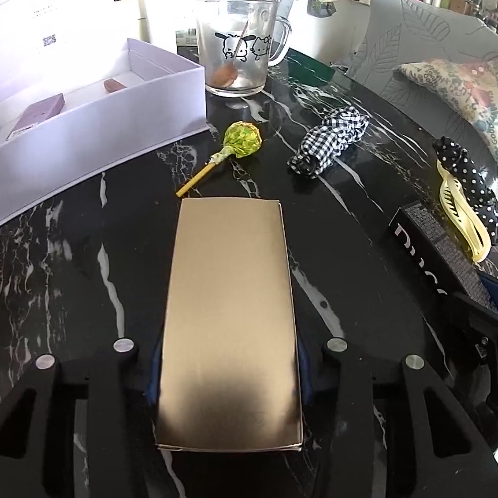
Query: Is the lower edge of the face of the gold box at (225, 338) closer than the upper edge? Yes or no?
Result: Yes
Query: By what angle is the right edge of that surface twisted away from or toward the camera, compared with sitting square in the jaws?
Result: 0 degrees
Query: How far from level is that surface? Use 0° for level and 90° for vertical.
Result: 2 degrees
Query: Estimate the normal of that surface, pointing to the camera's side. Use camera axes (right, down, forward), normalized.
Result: x=0.09, y=-0.53, z=-0.85
